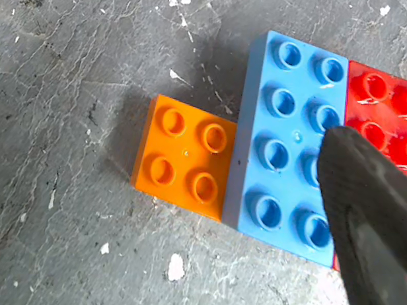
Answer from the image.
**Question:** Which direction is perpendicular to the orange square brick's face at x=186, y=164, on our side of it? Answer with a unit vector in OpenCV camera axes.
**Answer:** x=0.25, y=0.01, z=-0.97

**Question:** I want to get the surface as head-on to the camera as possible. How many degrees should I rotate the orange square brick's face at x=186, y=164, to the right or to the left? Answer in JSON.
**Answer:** {"turn": "left", "degrees": 13}

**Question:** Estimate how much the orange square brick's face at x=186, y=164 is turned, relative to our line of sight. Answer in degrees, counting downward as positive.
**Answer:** 2

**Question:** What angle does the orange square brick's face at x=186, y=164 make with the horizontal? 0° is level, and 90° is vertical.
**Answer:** 1 degree.

